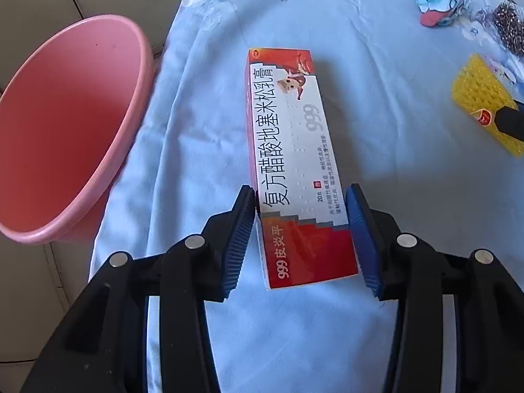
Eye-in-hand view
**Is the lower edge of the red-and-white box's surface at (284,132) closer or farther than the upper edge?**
Closer.

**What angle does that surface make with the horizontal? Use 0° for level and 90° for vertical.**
3°.

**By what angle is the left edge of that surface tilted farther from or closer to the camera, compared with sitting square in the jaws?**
Closer by 6°.

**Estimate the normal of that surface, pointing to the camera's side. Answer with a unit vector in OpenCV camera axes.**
[-0.01, -0.29, -0.96]

